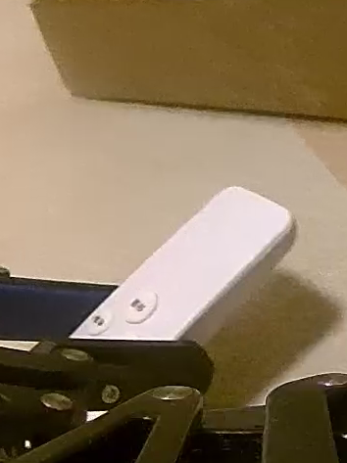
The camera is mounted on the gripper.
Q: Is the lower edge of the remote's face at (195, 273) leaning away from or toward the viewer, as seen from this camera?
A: Toward
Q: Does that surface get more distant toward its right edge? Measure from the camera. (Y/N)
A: N
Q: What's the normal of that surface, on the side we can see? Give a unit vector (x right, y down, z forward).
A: (-0.39, -0.68, -0.62)
